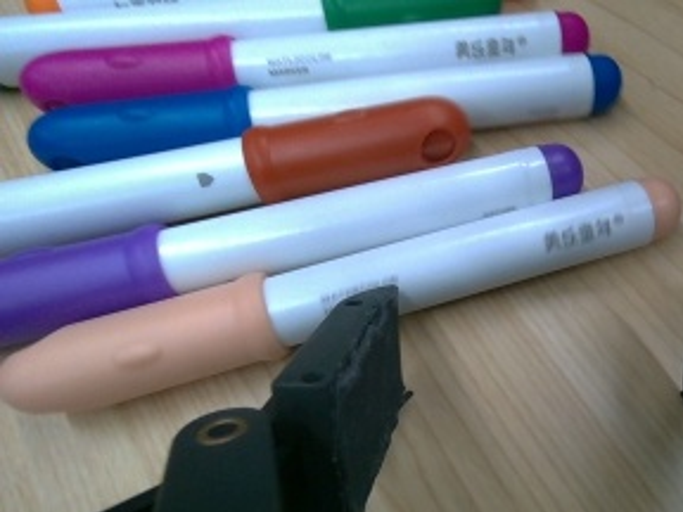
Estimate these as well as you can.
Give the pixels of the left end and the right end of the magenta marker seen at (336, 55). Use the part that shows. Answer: (21, 85) and (586, 30)
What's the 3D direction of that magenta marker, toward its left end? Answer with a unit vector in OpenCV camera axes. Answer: [-0.98, 0.17, 0.14]
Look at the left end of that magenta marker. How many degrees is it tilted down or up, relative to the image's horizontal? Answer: 6 degrees down
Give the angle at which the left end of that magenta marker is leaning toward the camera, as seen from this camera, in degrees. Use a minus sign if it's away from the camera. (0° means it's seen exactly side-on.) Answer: -5
